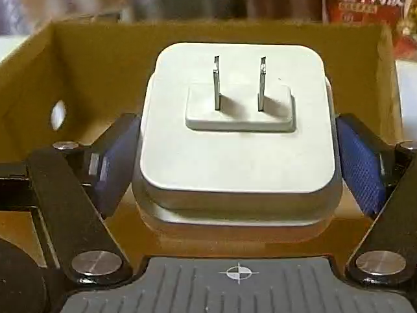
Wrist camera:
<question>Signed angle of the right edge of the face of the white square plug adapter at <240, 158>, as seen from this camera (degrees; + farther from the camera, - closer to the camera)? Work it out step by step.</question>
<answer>Normal (right, down, forward): x=-0.05, y=-0.53, z=-0.84
Result: 0</answer>
